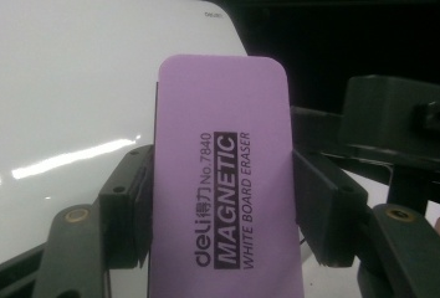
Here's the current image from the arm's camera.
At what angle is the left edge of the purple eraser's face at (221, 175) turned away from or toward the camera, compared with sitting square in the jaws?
0°
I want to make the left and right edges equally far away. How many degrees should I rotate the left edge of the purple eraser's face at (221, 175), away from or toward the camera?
turn it away from the camera by 6°
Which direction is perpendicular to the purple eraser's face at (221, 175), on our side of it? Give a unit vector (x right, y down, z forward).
[0.09, -0.21, -0.97]
